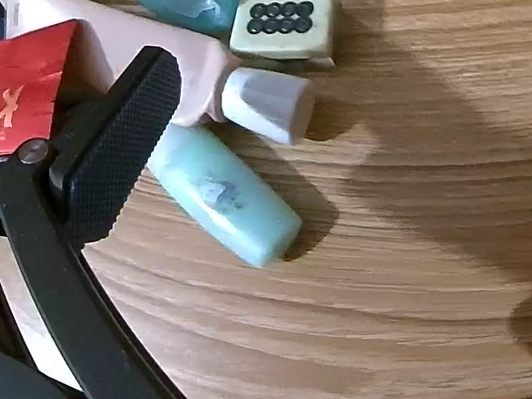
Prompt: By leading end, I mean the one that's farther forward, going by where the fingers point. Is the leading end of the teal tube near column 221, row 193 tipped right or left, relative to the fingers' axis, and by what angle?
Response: left by 53 degrees

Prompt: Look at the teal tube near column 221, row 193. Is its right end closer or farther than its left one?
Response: closer

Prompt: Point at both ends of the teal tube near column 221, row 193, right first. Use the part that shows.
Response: column 284, row 251 and column 162, row 130

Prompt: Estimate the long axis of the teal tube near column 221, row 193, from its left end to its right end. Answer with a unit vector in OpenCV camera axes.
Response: [0.68, 0.64, -0.36]

